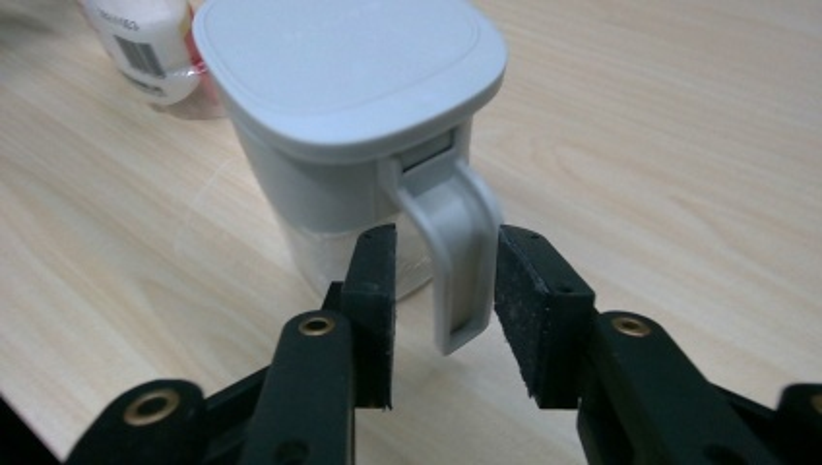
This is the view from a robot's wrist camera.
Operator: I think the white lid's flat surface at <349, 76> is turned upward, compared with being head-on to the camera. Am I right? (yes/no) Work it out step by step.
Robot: Normal (right, down, forward): (0.05, -0.53, -0.85)
Result: Yes
